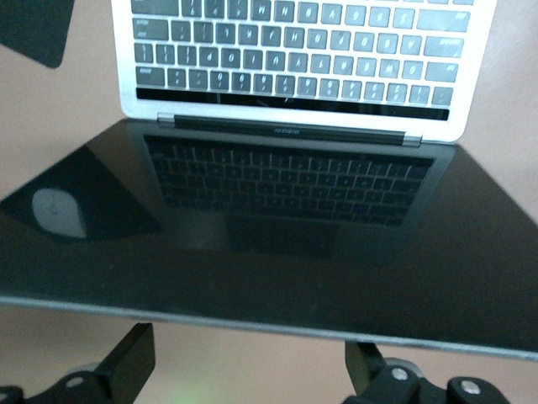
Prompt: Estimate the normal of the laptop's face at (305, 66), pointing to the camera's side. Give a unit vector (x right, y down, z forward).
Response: (-0.08, 0.32, -0.94)

